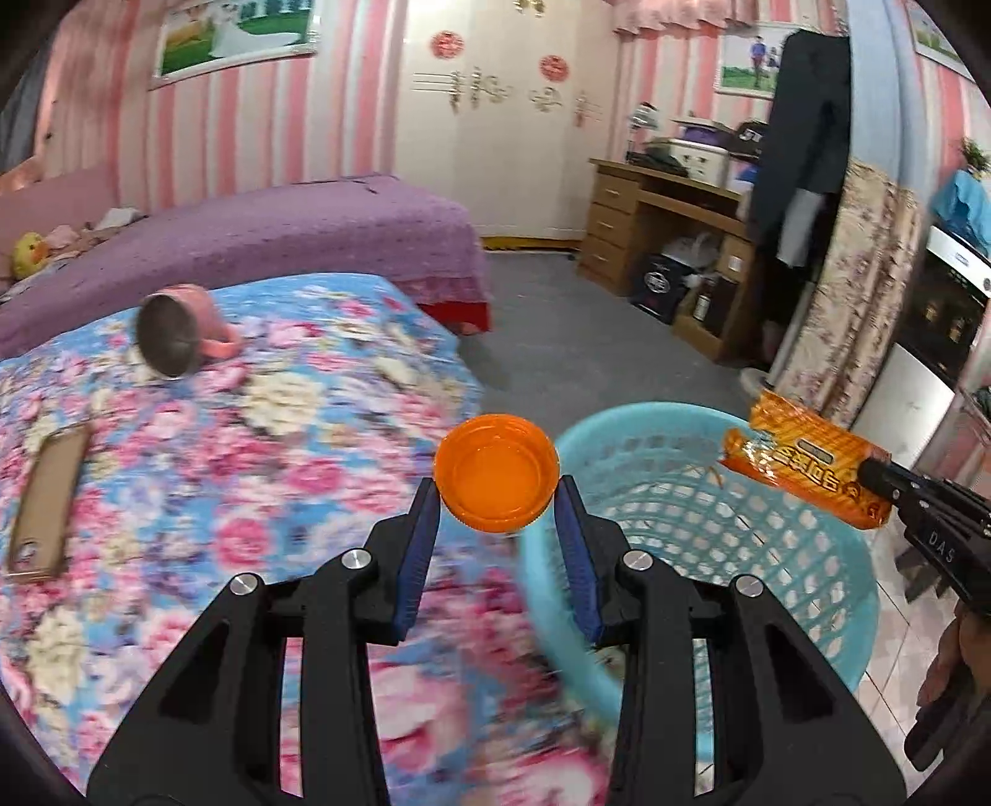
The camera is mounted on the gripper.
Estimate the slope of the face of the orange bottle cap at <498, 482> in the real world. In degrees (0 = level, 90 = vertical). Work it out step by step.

Normal (right, down, forward): (0.02, -0.53, -0.84)
Up: (0.12, -0.81, -0.58)
Result: 23 deg

